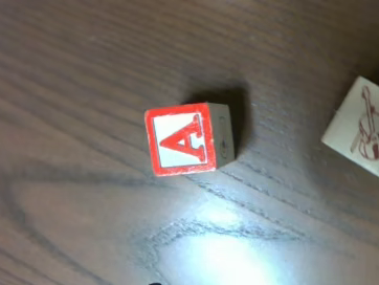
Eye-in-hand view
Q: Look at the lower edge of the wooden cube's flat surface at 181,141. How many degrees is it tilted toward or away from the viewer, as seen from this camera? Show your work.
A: Normal (right, down, forward): [-0.37, 0.08, -0.92]
Result: Away by 5°.
